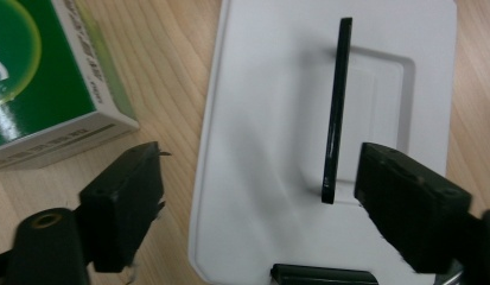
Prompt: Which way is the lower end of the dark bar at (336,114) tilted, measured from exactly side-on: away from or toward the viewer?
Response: toward the viewer

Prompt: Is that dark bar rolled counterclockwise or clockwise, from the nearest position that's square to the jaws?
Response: clockwise

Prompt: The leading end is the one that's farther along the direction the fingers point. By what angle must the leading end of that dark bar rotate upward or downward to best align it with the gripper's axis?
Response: turn it 64 deg downward

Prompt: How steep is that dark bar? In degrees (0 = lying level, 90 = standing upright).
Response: 4 deg

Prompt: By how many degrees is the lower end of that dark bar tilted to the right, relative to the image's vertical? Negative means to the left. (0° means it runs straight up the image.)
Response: -6

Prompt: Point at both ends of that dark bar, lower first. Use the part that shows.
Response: (327,203) and (347,18)

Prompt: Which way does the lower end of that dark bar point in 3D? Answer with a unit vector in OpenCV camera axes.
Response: (-0.16, 0.98, -0.15)

